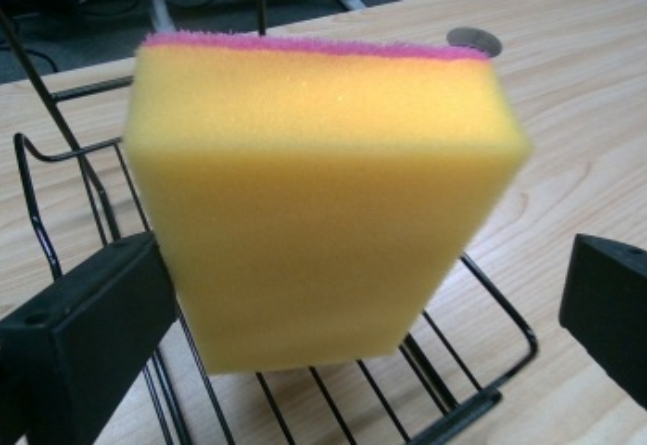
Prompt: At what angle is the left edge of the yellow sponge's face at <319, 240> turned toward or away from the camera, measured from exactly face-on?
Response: toward by 8 deg

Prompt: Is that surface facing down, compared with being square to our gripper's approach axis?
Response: yes

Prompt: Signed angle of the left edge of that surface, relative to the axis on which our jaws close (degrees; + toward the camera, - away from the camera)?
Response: 5

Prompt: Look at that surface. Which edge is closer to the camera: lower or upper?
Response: upper

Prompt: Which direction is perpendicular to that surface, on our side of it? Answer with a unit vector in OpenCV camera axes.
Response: x=0.09, y=0.79, z=-0.61

